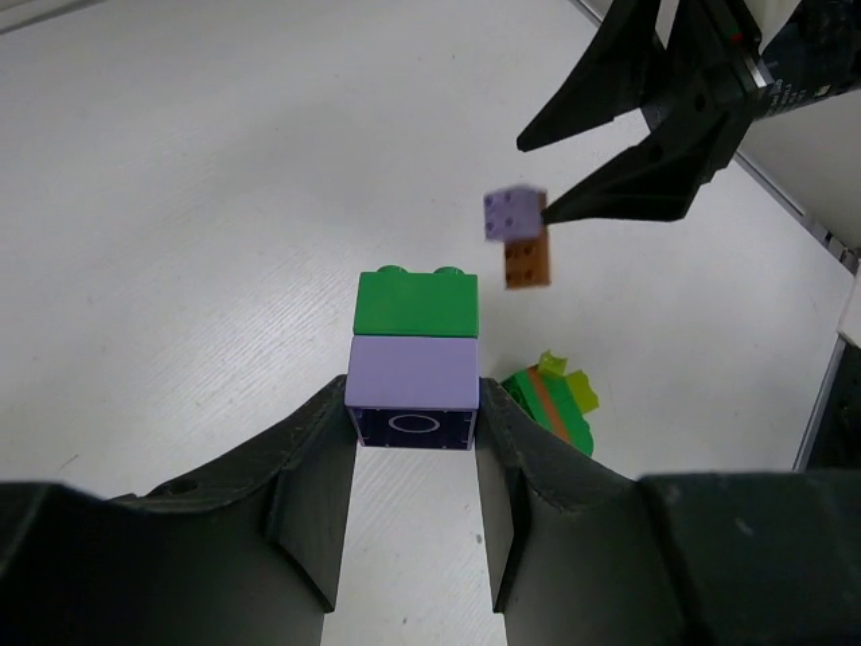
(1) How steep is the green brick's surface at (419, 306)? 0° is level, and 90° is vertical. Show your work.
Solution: Normal (right, down, forward): (0.00, -0.53, -0.85)
Up: (0.34, -0.38, -0.86)
Result: 21°.
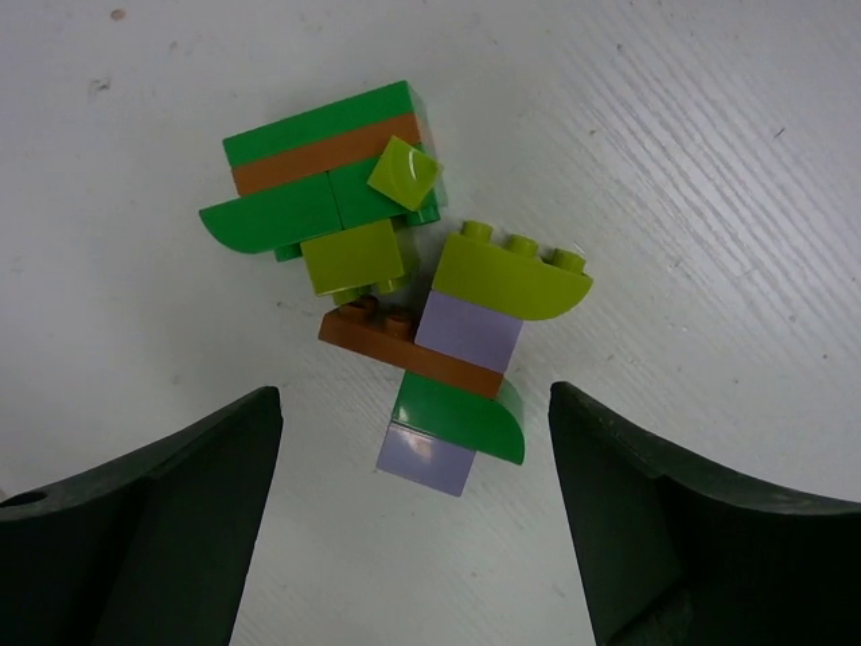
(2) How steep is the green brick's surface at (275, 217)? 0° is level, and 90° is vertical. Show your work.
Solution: Normal (right, down, forward): (-0.15, 0.22, -0.96)
Up: (-0.15, 0.20, -0.97)
Result: 1°.
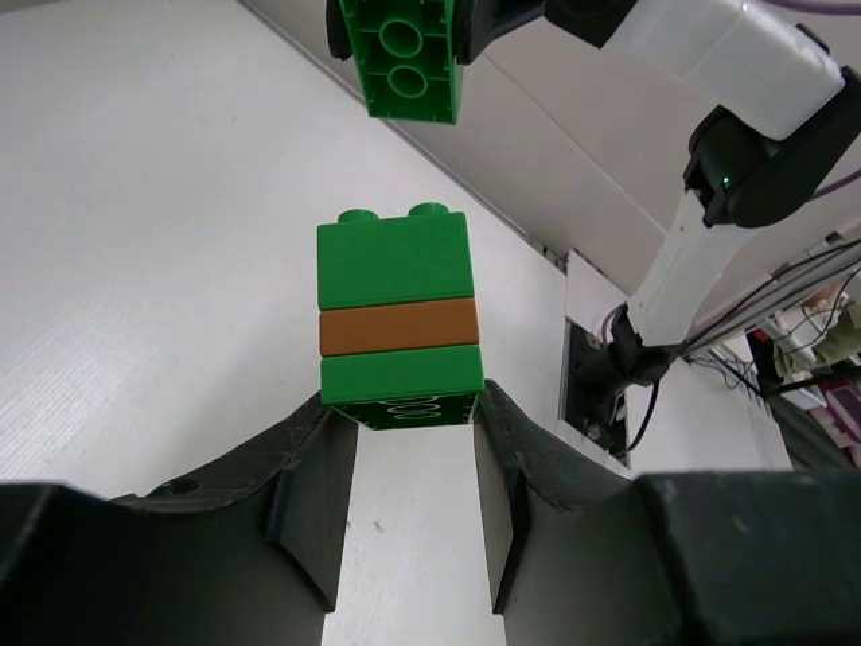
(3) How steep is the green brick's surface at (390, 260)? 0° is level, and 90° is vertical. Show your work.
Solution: Normal (right, down, forward): (-0.04, -0.28, -0.96)
Up: (0.57, -0.53, -0.63)
Result: 44°.
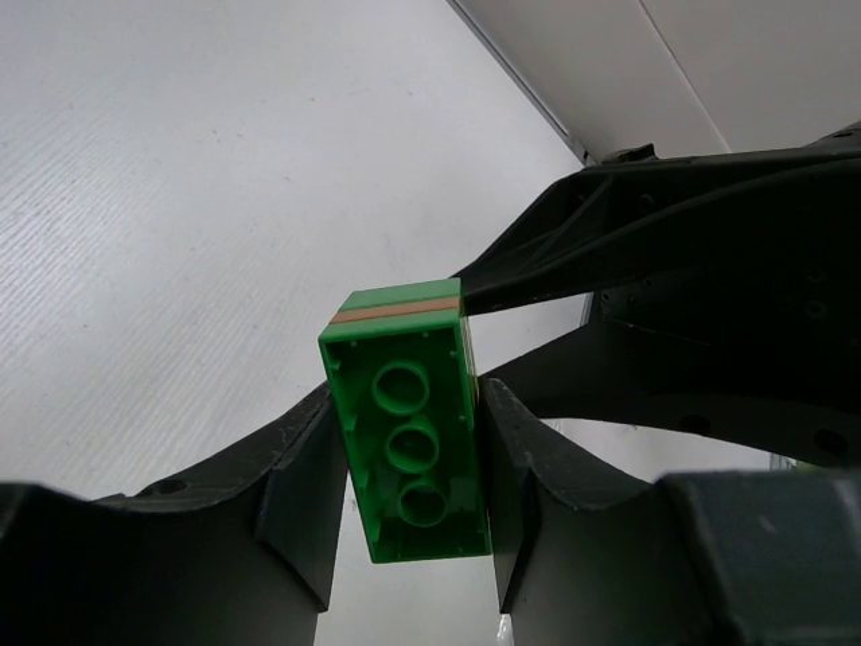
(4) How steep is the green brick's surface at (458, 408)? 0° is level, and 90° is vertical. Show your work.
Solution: Normal (right, down, forward): (-0.01, 0.26, -0.96)
Up: (0.63, -0.27, -0.72)
Result: 52°.
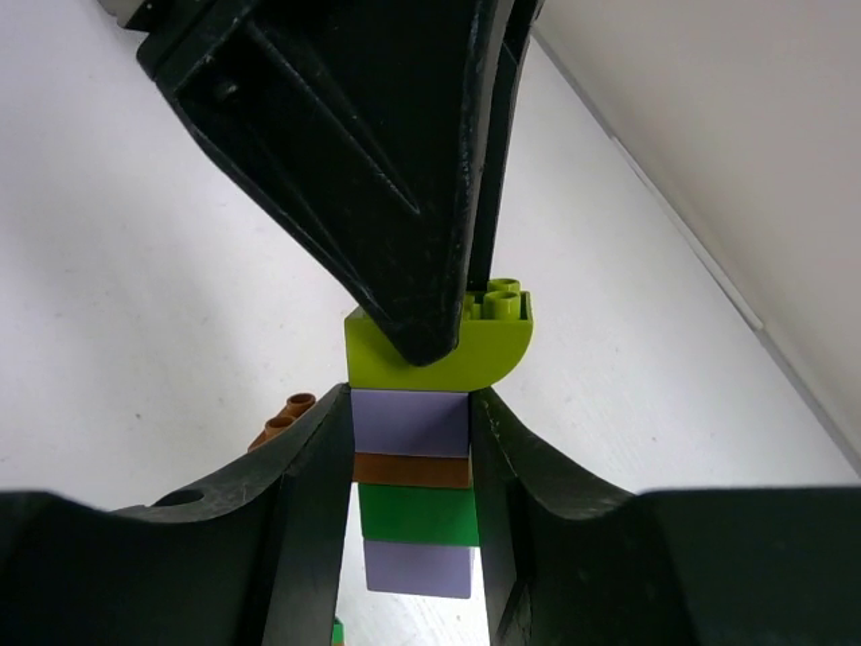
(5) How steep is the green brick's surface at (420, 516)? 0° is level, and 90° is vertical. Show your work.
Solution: Normal (right, down, forward): (-0.10, 0.33, -0.94)
Up: (0.26, -0.37, -0.89)
Result: 46°.
